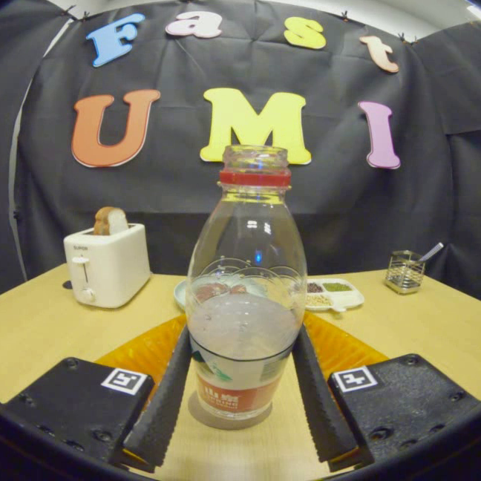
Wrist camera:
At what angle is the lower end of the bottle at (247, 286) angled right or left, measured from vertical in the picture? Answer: 7 degrees left
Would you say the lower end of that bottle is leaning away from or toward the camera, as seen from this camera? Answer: away
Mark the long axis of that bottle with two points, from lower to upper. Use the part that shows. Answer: (228, 420) and (261, 145)
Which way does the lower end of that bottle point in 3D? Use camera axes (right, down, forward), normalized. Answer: (-0.09, 0.99, 0.08)
